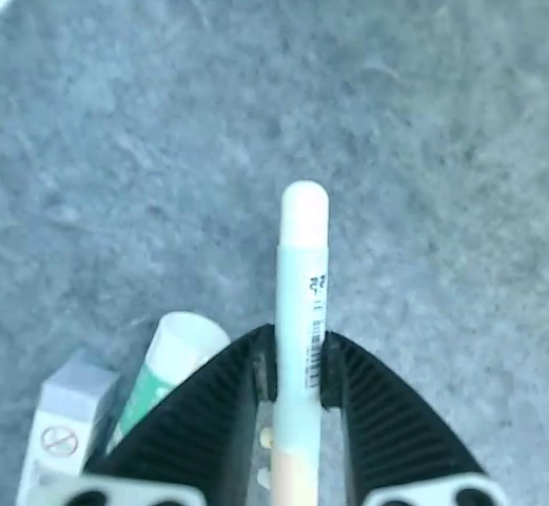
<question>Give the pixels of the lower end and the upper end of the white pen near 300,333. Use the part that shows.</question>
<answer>293,505 and 306,180</answer>
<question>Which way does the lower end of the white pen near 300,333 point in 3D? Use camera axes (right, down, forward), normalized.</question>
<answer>[-0.03, 0.99, 0.15]</answer>
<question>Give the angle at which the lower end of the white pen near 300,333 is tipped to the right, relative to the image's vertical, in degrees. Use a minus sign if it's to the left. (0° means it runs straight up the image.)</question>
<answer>-2</answer>
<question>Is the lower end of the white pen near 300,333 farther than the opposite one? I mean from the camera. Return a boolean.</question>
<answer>true</answer>
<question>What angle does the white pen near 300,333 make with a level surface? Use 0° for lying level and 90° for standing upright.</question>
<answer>7 degrees</answer>
